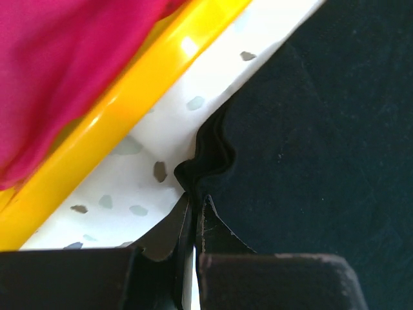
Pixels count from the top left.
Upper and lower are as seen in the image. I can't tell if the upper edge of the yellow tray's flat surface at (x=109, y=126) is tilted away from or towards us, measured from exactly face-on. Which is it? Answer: Towards.
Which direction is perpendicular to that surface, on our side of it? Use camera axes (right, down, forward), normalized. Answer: x=0.26, y=0.37, z=-0.89
